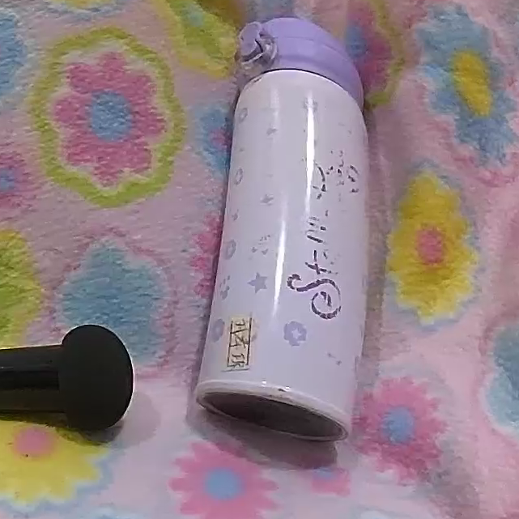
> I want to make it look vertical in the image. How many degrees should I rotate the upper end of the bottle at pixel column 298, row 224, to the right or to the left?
turn it left by 3 degrees
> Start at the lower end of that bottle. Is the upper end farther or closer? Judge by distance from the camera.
farther
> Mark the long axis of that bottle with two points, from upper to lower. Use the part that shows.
column 295, row 18 and column 273, row 430
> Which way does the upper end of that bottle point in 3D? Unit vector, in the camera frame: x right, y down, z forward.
[0.14, -0.88, 0.46]
